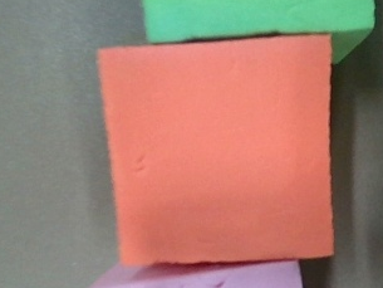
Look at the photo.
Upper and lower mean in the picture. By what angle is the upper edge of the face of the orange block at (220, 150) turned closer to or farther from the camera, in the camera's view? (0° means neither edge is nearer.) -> 1 deg closer
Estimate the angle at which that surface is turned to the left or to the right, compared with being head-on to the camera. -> 3 deg left
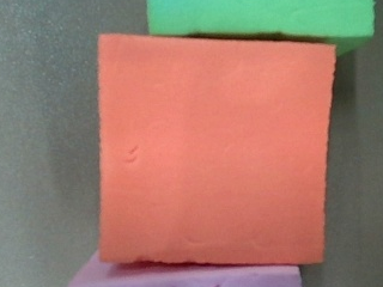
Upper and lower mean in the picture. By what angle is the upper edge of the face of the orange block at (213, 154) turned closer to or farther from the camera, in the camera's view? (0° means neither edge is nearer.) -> 2 deg closer
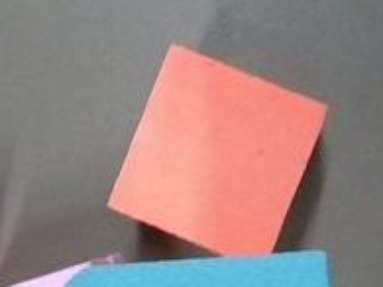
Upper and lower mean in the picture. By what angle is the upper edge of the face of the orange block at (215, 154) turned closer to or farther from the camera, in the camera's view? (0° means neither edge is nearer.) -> 2 deg farther
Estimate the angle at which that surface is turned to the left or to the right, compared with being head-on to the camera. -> 5 deg left
